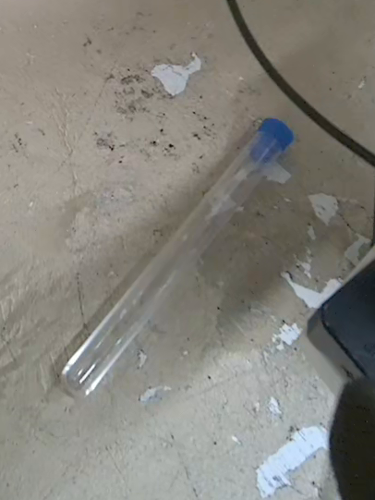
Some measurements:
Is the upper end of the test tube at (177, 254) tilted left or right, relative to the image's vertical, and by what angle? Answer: right by 39 degrees
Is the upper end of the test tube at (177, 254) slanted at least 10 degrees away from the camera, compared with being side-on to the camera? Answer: yes
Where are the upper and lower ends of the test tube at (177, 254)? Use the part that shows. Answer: (283, 122) and (67, 389)
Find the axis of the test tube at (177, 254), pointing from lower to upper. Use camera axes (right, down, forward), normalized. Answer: [0.60, -0.69, 0.39]
